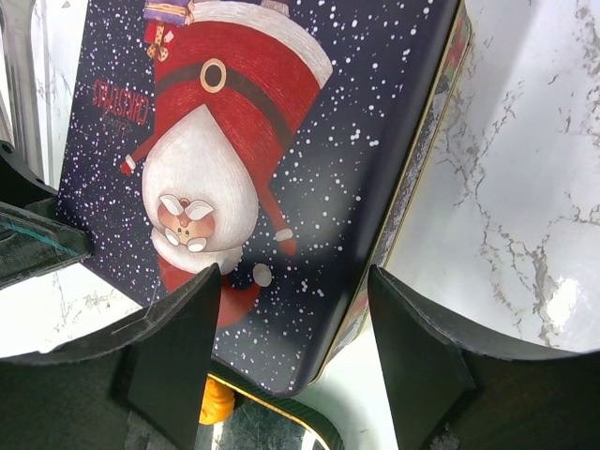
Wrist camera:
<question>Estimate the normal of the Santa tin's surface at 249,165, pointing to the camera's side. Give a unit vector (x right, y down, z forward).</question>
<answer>x=-0.45, y=0.10, z=-0.89</answer>
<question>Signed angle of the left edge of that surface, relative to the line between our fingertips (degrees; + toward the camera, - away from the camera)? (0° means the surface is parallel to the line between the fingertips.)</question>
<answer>-27</answer>
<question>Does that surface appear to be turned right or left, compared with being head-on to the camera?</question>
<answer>Left.</answer>
